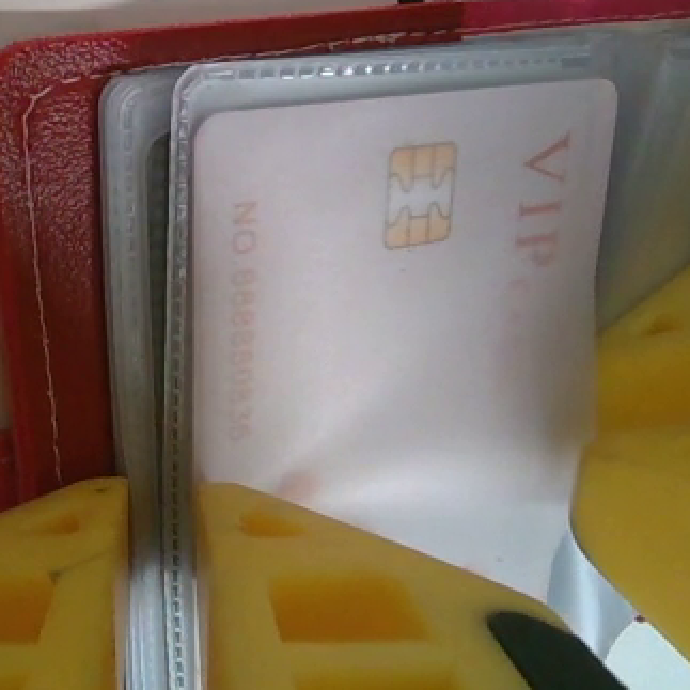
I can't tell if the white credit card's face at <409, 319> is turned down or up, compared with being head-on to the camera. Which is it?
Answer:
Down.
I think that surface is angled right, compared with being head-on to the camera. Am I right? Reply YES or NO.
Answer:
YES
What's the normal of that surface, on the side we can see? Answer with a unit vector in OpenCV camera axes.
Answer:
x=0.55, y=0.36, z=-0.75
